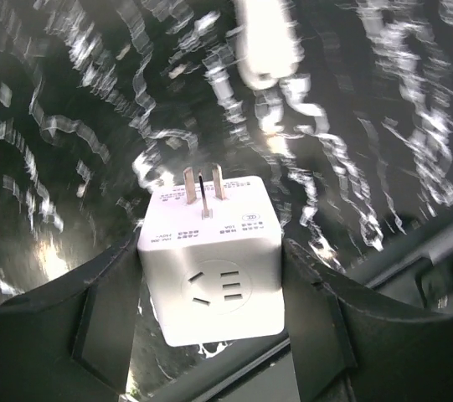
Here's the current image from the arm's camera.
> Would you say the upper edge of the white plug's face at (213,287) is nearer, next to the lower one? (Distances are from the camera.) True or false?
True
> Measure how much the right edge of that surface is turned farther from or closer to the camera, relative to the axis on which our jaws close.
Farther from the camera by 2°
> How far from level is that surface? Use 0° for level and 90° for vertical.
27°
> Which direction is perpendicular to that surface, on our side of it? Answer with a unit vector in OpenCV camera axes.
x=0.05, y=0.42, z=-0.91
